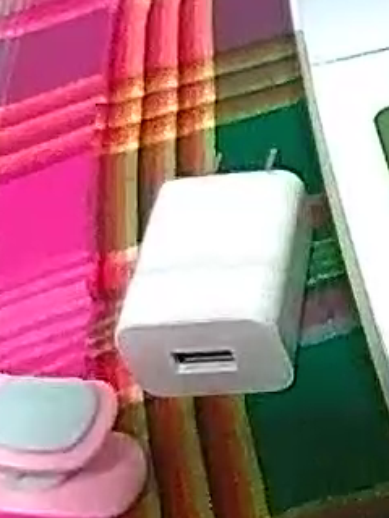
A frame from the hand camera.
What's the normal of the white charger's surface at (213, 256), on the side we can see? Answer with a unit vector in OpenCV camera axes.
[-0.30, -0.69, -0.66]

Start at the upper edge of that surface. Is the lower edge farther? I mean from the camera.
no

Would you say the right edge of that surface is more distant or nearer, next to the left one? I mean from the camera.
nearer

